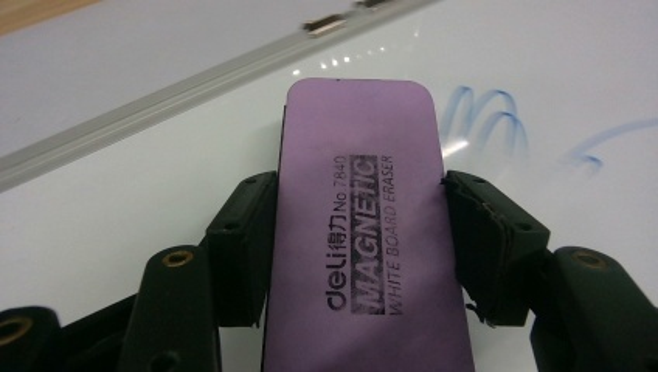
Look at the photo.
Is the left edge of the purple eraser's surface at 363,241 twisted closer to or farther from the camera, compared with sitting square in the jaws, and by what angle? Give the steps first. Normal (right, down, forward): [0.03, -0.42, -0.91]
Line between the fingertips: [1.00, 0.00, 0.00]
Result: 2° closer.
